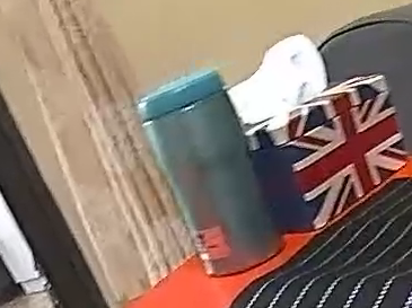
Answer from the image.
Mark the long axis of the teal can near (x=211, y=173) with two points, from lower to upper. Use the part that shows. (x=248, y=268) and (x=175, y=79)
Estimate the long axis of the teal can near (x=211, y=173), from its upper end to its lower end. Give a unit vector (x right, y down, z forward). [0.36, 0.92, 0.13]
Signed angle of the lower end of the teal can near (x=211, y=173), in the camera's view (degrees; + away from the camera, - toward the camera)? 10
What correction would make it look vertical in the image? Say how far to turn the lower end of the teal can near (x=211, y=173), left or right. Turn it 21° left.
